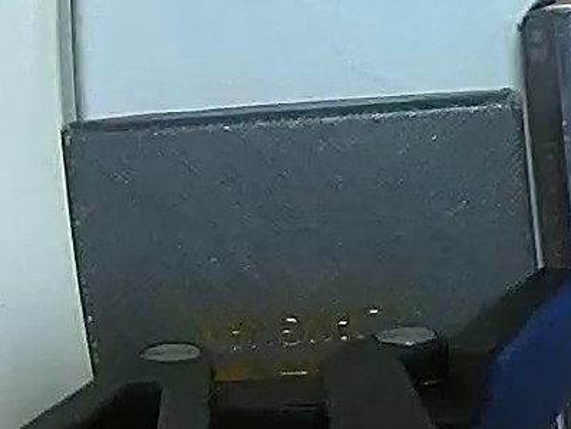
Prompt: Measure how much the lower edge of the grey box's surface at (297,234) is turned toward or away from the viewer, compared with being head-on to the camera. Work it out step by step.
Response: Normal (right, down, forward): [-0.01, 0.03, -1.00]
Result: Away by 3 degrees

